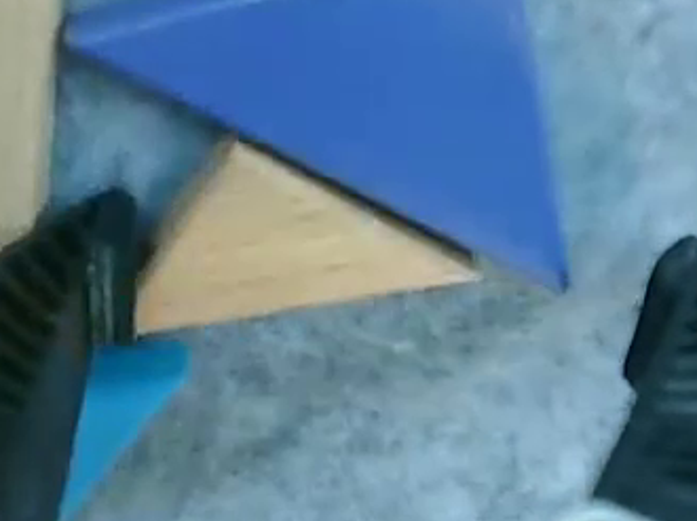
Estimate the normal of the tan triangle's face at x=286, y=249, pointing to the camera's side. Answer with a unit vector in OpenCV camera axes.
x=0.12, y=0.60, z=-0.79
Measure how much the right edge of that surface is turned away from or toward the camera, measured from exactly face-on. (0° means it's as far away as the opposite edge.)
5 degrees away from the camera
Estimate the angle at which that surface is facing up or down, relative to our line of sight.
37 degrees down
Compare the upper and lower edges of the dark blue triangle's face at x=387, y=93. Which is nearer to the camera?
the upper edge
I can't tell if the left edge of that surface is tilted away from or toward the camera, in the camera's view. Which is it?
toward the camera
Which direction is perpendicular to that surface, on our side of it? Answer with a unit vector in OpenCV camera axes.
x=0.09, y=0.60, z=-0.80
